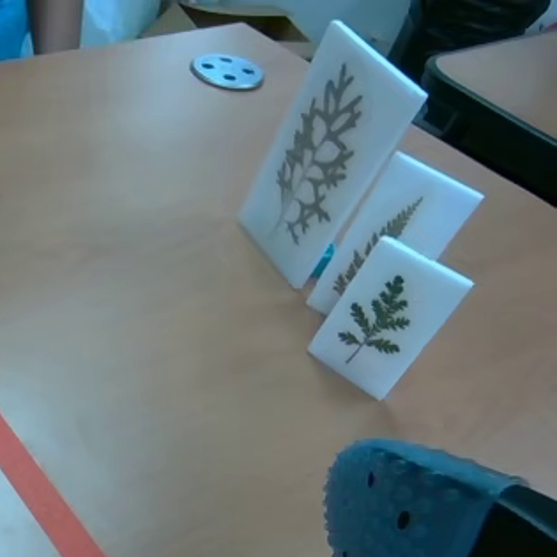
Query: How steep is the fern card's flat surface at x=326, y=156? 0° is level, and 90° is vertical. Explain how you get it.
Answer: Normal (right, down, forward): x=-0.73, y=0.02, z=-0.68
Up: x=0.36, y=-0.74, z=-0.57
Result: 84 degrees
